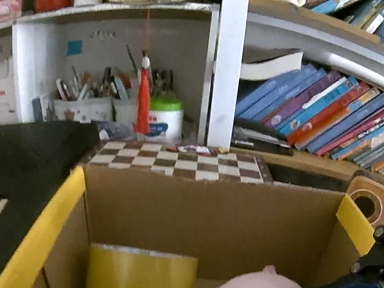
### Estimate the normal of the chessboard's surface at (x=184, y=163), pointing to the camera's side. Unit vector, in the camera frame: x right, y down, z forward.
(0.10, -0.94, -0.32)

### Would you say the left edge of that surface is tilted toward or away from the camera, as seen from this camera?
toward

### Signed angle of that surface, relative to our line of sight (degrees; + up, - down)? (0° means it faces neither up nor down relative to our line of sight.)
67

